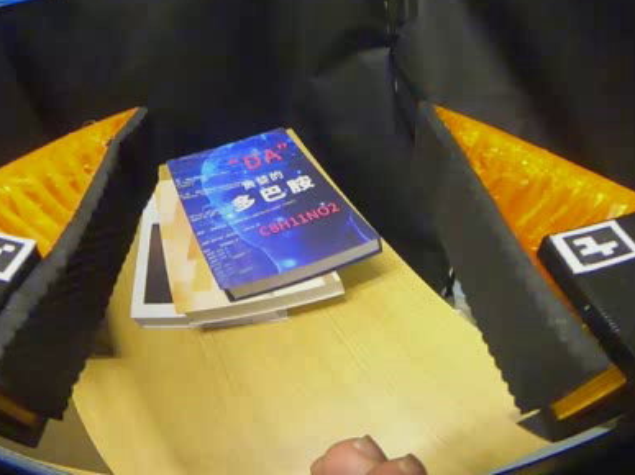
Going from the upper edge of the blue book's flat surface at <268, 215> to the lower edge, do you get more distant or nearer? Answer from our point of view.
nearer

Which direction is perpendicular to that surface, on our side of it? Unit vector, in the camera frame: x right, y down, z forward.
[-0.21, -0.57, -0.79]

